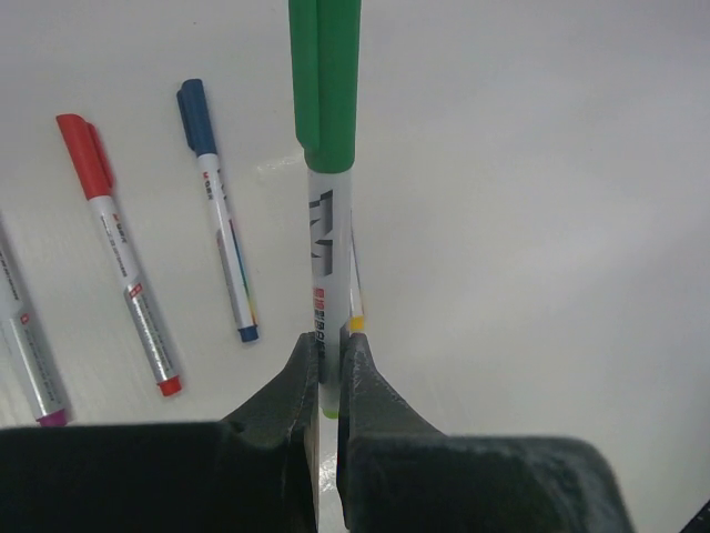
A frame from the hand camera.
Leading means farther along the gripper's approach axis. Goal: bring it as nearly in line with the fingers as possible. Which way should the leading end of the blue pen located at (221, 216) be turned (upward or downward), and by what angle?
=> Turn it downward by 39°.
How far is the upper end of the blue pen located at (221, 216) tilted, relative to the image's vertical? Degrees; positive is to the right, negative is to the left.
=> -14
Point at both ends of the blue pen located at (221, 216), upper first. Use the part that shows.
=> (187, 79) and (252, 340)
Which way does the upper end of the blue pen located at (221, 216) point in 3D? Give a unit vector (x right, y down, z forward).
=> (-0.26, -0.96, 0.06)
